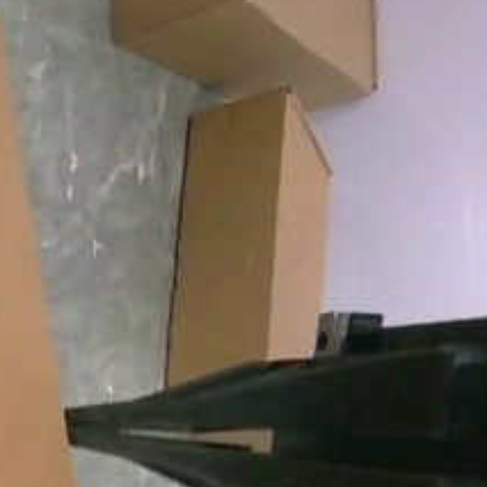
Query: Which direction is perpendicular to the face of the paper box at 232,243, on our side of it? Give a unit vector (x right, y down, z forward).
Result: (-0.29, -0.45, -0.84)
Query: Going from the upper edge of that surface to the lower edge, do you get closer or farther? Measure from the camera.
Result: Closer
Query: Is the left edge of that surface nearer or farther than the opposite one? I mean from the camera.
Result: Farther
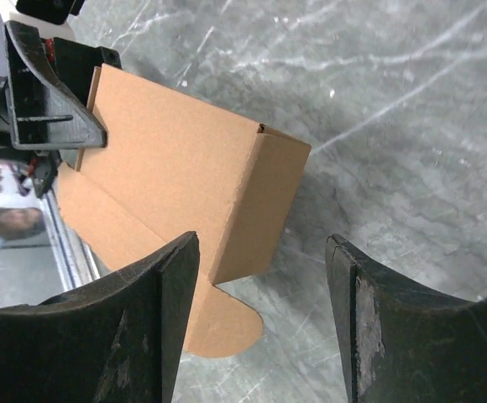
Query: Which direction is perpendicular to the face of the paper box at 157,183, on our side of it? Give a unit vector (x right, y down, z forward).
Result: (-0.65, 0.00, -0.76)
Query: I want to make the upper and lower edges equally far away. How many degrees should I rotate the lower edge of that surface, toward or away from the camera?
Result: Turn it 4° away from the camera
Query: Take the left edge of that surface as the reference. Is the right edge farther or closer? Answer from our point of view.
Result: Closer
